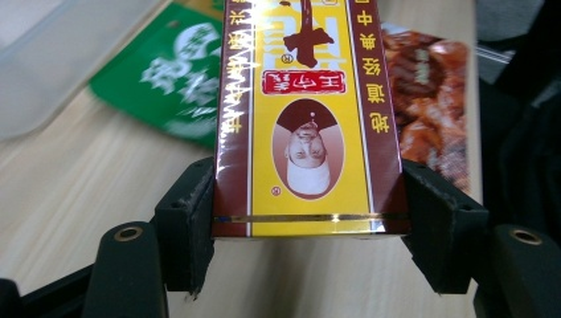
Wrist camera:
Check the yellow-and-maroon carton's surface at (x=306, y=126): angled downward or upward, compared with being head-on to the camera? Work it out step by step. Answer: Normal (right, down, forward): [0.00, -0.32, -0.95]
Result: up
